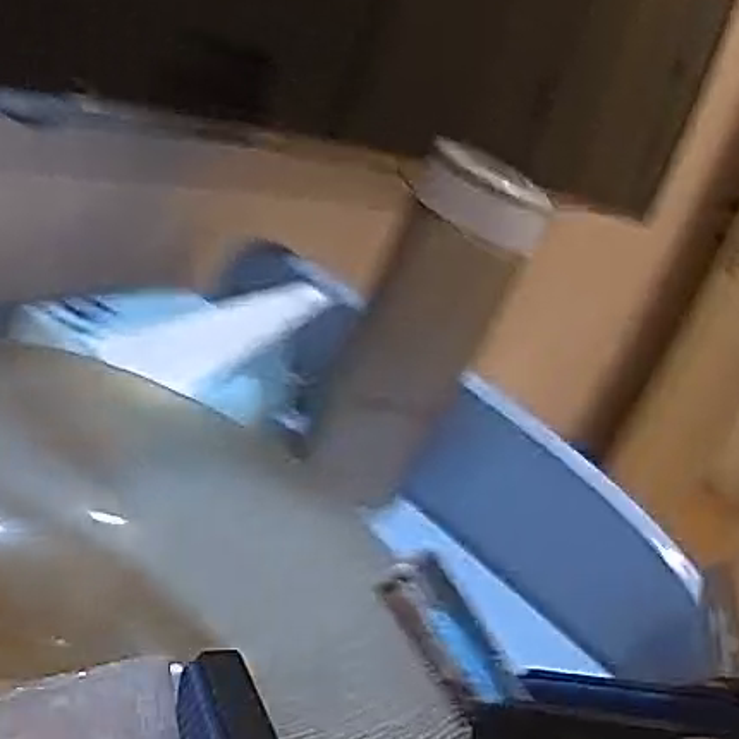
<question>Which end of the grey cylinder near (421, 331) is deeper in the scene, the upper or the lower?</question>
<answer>Lower.</answer>
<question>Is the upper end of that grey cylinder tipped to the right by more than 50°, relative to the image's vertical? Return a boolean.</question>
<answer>False</answer>
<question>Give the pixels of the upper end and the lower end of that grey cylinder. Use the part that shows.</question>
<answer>(497, 164) and (339, 496)</answer>
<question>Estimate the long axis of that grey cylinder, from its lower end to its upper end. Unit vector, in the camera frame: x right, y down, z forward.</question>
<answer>x=0.41, y=-0.84, z=-0.35</answer>
